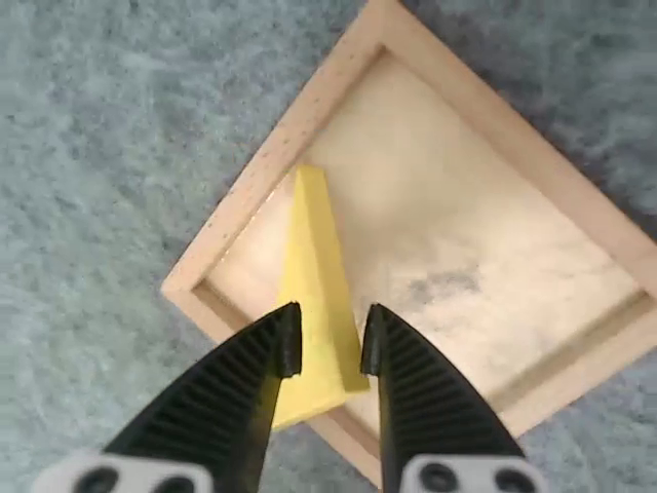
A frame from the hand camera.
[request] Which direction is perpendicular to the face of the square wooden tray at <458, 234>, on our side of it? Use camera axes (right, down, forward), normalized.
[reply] [-0.30, 0.33, -0.90]
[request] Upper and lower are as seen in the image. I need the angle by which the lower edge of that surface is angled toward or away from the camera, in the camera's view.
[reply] away by 18 degrees
